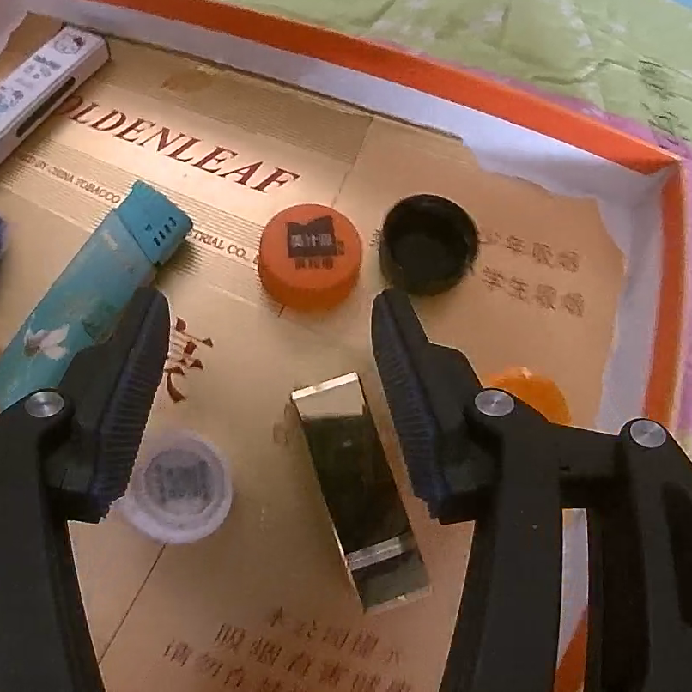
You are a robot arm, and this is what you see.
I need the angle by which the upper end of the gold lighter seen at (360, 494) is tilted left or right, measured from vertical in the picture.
Left by 19°
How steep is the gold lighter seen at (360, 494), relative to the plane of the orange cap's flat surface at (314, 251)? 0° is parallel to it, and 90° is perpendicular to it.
4°
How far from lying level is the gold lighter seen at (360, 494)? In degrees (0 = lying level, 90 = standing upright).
5°
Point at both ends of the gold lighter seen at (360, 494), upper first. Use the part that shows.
(322, 381) and (398, 604)
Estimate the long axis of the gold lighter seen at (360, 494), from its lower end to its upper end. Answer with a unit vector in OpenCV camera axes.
(-0.33, -0.93, 0.15)
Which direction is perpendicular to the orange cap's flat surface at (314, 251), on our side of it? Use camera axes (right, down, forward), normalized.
(0.11, -0.26, -0.96)
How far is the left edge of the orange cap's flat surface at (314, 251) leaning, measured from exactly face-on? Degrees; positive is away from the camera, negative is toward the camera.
-3
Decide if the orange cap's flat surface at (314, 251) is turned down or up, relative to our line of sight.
Up
